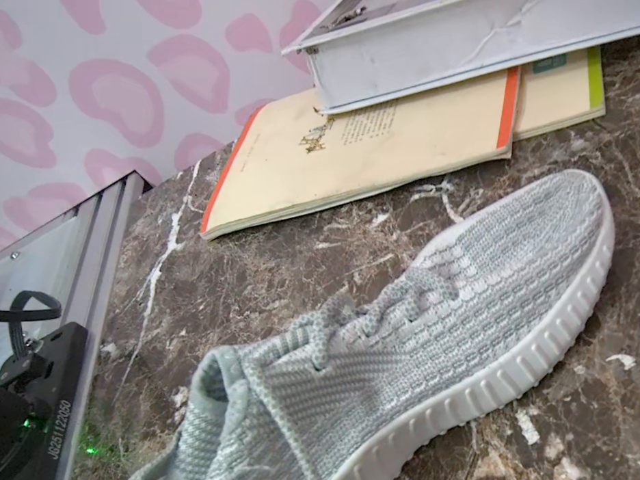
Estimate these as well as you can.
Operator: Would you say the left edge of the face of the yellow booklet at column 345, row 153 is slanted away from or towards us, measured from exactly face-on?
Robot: Away from us
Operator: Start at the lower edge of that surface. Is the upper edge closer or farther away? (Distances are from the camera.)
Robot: Farther away
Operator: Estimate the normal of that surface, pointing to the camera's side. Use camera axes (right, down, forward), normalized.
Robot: (-0.55, -0.66, -0.50)
